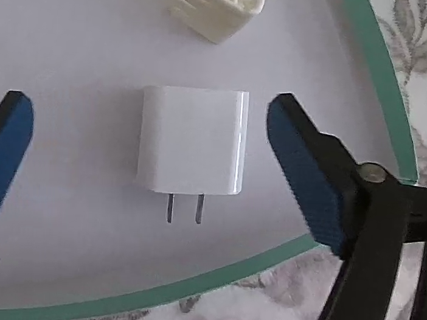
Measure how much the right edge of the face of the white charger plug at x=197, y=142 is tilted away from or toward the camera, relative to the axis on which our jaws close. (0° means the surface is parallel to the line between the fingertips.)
2 degrees away

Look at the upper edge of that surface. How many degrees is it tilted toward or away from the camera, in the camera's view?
5 degrees toward

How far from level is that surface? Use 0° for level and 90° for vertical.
1 degree

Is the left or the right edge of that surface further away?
right

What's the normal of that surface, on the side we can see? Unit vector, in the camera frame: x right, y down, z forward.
(0.22, 0.14, -0.97)

